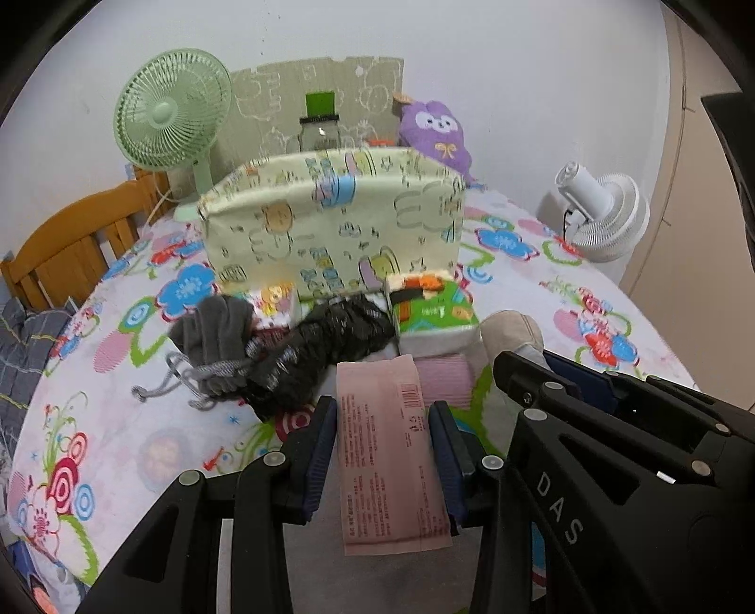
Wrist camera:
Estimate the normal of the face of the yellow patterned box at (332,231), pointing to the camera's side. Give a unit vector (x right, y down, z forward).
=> x=0.19, y=0.64, z=-0.75
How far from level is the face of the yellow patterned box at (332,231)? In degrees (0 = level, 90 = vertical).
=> 89°
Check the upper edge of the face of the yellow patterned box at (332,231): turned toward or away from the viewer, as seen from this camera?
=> toward
